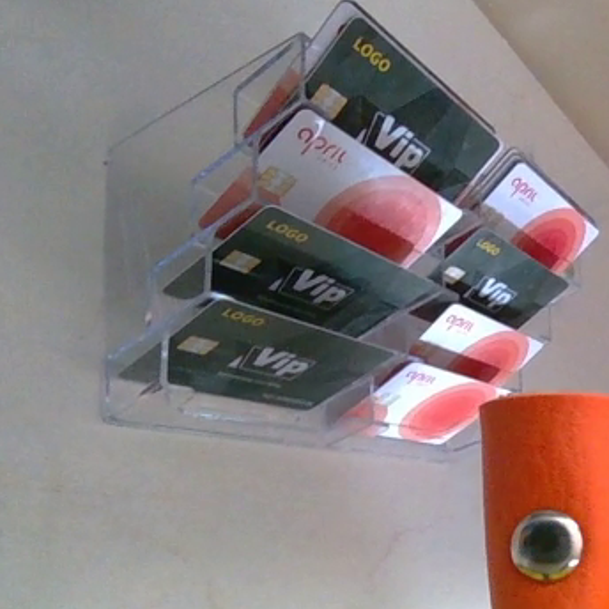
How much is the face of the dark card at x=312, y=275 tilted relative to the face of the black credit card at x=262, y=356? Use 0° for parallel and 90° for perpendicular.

1 degree

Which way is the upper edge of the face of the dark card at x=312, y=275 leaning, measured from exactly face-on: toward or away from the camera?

toward the camera

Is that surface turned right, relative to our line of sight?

yes

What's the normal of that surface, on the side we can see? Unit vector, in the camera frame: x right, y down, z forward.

[0.22, 0.81, -0.54]

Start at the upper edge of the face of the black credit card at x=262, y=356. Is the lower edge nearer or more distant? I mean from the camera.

more distant

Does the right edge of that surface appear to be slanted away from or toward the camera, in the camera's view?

away from the camera

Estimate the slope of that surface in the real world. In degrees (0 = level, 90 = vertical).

74 degrees

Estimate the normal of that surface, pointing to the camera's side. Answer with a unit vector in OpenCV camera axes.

[0.21, 0.82, -0.54]

